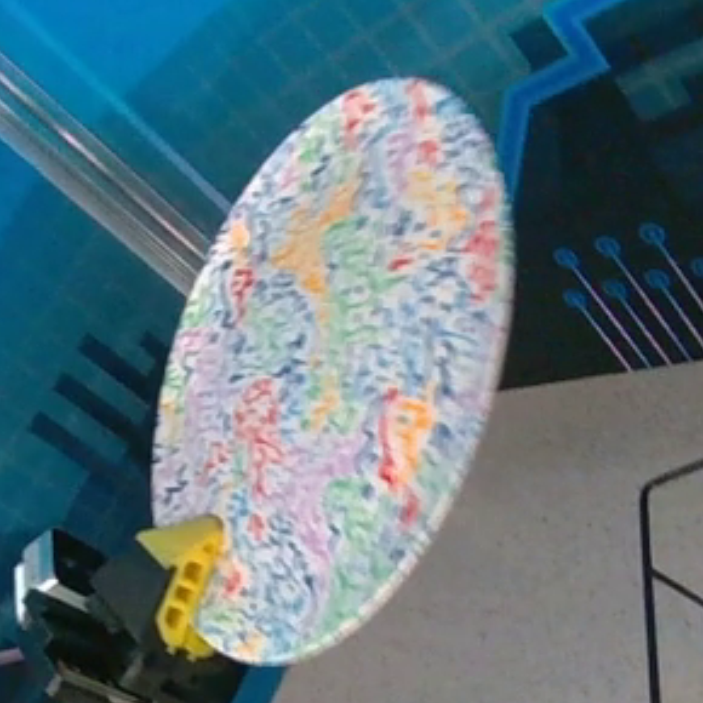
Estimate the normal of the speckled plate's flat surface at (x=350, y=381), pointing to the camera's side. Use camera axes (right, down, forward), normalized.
x=-0.80, y=-0.26, z=-0.55
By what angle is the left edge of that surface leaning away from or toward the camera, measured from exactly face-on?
Away from the camera by 55 degrees
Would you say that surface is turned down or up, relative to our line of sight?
Up
